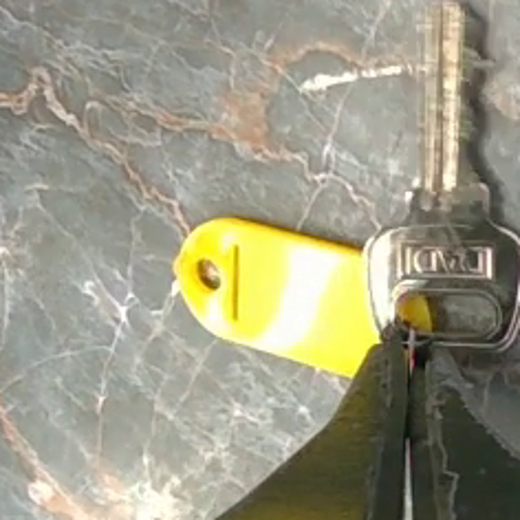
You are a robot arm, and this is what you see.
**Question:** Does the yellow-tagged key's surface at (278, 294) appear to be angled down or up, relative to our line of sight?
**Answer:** down

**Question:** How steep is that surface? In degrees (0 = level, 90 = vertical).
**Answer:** 1°

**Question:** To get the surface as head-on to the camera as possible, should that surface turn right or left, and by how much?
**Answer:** turn it right by 33°

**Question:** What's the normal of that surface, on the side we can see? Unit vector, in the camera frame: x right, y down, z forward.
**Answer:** [-0.55, 0.15, -0.82]

